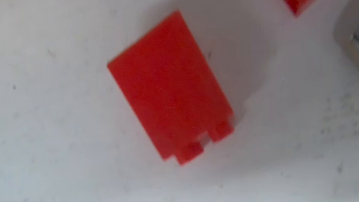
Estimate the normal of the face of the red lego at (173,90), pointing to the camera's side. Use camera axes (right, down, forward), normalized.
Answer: [-0.21, -0.07, -0.98]
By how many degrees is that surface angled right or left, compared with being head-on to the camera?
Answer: 13 degrees left
